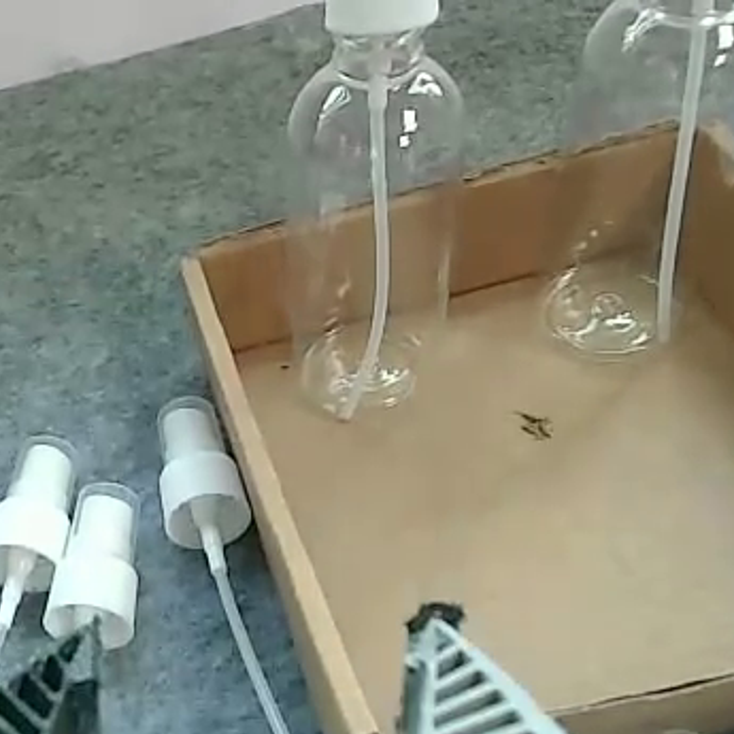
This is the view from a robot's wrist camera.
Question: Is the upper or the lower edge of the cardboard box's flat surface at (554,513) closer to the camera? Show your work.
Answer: Normal (right, down, forward): [0.01, -0.69, -0.72]
Result: Lower

